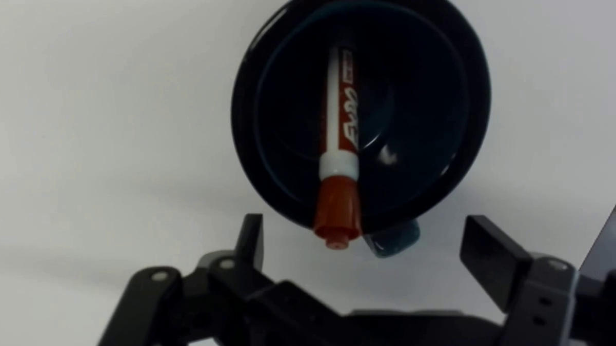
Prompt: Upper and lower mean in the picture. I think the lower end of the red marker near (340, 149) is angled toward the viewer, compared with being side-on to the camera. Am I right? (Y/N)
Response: Y

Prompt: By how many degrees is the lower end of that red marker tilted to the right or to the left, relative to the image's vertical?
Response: Left by 1 degree

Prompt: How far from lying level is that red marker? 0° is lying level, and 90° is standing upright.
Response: 45 degrees

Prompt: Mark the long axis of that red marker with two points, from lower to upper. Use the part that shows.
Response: (337, 249) and (342, 43)

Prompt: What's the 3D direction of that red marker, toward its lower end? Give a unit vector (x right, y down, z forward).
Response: [-0.06, 0.87, -0.48]

